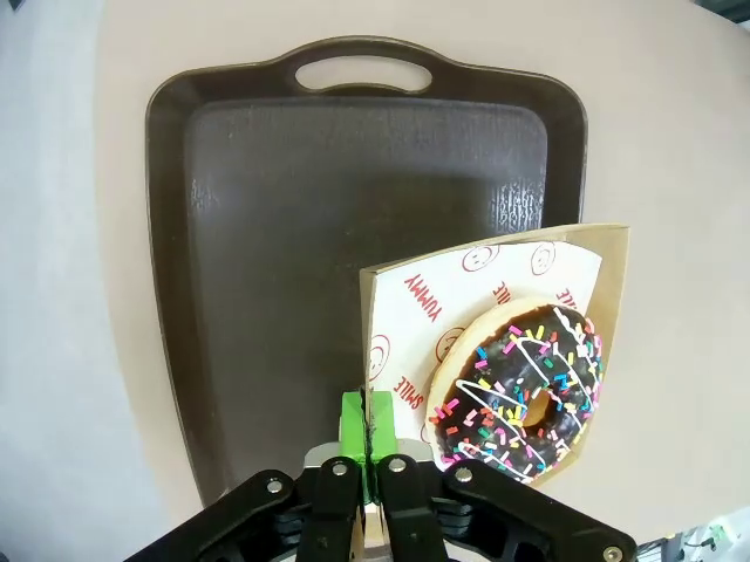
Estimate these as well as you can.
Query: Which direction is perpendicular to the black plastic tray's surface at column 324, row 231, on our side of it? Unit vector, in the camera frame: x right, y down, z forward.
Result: [-0.02, 0.28, -0.96]
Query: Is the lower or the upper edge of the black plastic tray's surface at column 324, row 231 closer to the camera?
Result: Upper.
